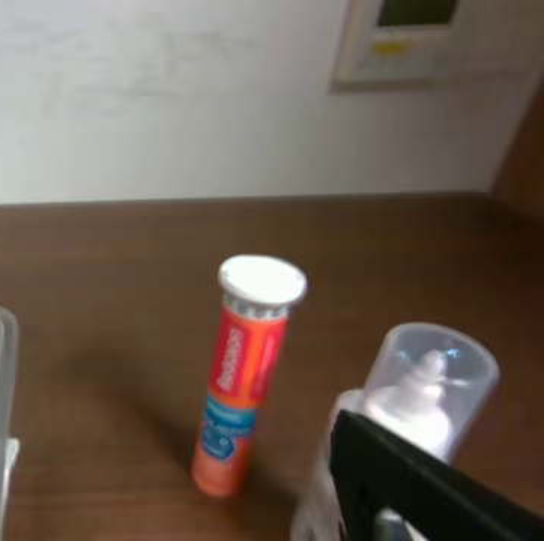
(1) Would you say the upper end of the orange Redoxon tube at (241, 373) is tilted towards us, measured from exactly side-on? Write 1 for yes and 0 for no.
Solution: 1
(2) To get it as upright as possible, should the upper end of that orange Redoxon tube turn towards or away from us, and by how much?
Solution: turn it 3° away from us
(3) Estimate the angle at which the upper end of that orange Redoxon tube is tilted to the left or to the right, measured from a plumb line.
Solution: 0°
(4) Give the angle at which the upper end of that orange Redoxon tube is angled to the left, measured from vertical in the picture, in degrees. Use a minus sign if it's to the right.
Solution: -13
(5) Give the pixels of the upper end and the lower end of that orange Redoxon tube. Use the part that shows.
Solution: (267, 256) and (214, 496)
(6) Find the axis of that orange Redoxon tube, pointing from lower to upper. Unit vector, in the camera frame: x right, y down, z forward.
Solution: (0.18, -0.83, -0.53)
